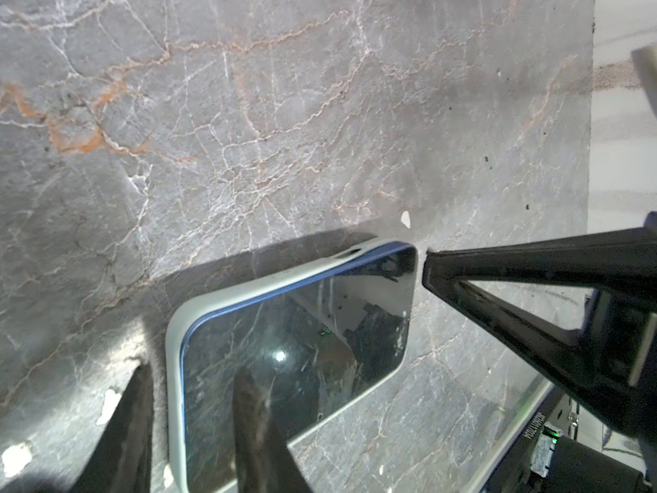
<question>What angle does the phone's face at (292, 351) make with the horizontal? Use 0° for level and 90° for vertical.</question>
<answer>5 degrees</answer>
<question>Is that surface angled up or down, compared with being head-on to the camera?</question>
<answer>down</answer>
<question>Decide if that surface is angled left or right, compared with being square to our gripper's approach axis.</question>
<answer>right</answer>
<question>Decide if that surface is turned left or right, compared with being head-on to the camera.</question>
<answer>right</answer>
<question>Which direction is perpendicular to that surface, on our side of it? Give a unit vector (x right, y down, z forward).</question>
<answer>x=0.78, y=0.24, z=-0.58</answer>
